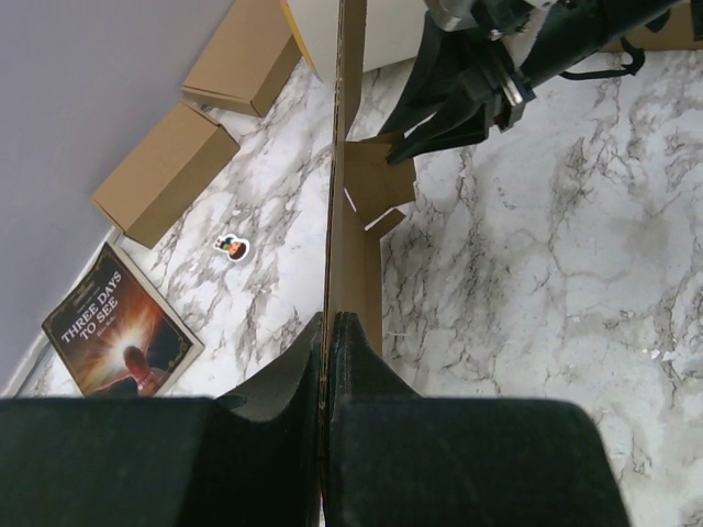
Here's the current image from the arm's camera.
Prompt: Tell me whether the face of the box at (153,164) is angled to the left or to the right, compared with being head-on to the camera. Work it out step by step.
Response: Normal (right, down, forward): (-0.26, -0.34, -0.91)
Result: to the left

